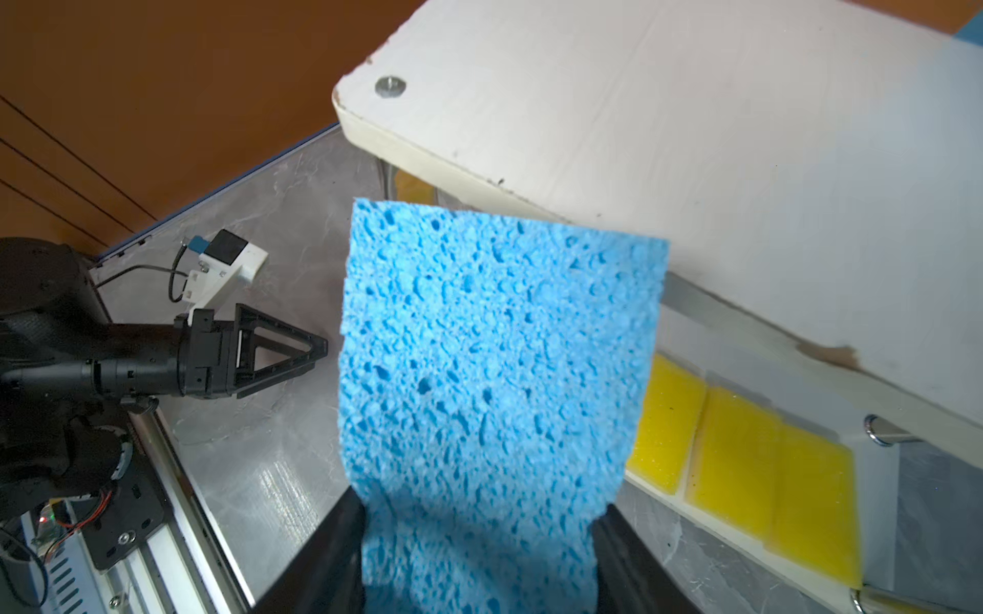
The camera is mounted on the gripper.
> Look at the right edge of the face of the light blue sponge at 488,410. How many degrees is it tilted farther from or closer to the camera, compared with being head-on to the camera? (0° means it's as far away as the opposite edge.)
Closer to the camera by 5 deg
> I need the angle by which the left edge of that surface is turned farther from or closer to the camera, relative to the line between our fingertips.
Farther from the camera by 7 deg
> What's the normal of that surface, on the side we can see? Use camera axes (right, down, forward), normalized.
x=-0.07, y=0.02, z=-1.00
